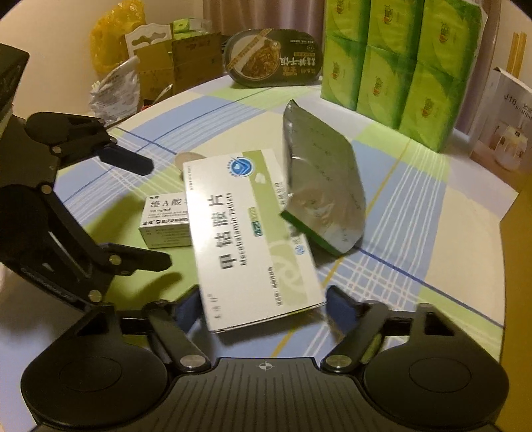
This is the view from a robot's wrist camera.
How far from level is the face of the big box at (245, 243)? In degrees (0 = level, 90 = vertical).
19°
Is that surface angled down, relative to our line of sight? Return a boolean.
false
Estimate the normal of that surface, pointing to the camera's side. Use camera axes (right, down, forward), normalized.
[0.09, -0.41, -0.91]
